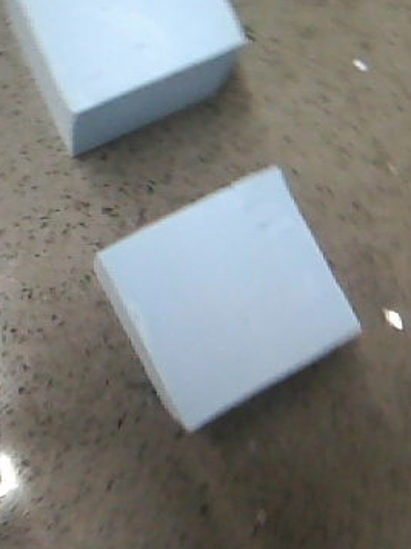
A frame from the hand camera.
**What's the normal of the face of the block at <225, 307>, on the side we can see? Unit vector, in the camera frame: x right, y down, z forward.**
(0.16, -0.05, -0.99)

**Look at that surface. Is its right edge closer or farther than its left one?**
Farther

